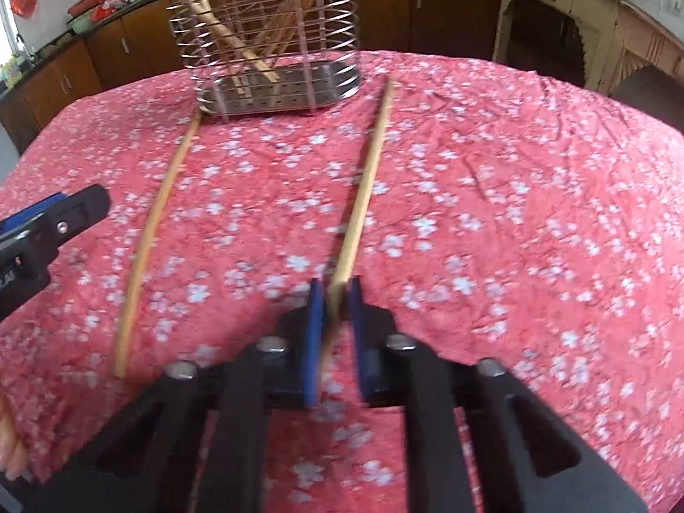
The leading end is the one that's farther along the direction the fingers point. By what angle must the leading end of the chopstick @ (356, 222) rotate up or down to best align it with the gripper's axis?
Turn it down by 38°
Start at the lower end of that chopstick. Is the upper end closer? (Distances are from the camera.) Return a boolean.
False
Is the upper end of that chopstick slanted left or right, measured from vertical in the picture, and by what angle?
Right by 14°
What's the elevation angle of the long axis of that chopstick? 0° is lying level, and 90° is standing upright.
0°
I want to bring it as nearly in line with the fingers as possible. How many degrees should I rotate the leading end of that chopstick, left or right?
Turn it left by 18°
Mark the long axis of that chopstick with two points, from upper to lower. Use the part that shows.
(392, 76) and (317, 367)
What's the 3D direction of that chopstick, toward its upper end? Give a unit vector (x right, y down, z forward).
x=0.23, y=-0.85, z=0.48
